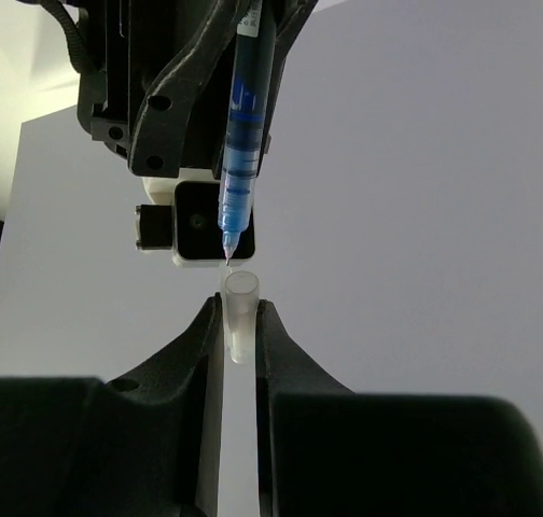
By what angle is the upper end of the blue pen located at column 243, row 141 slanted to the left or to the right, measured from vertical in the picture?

Right by 7°

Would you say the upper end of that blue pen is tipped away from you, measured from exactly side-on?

No

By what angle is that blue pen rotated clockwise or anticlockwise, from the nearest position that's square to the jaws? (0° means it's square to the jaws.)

Clockwise by 9°

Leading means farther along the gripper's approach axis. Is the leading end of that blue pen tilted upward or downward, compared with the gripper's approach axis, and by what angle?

Up by 70°

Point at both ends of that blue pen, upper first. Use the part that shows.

column 261, row 0 and column 227, row 263

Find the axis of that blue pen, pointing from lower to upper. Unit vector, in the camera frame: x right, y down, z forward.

x=0.16, y=-0.85, z=-0.49

